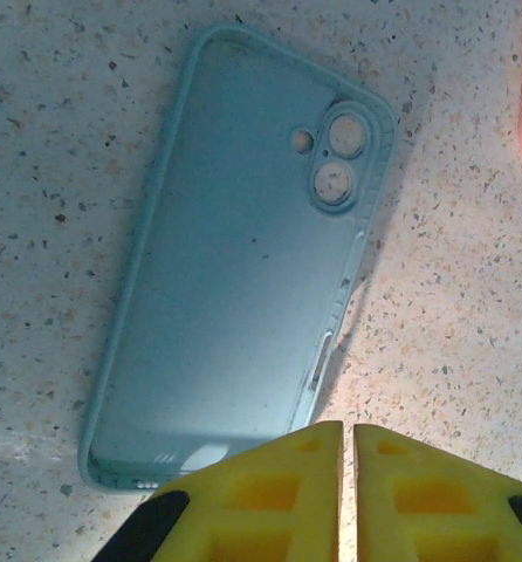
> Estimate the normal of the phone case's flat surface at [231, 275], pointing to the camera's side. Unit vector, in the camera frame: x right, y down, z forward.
x=0.32, y=0.20, z=-0.92
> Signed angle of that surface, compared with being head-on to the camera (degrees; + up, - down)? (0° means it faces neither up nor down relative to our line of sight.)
-11
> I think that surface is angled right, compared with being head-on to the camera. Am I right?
yep
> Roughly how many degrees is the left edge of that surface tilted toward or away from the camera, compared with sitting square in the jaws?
30° toward the camera
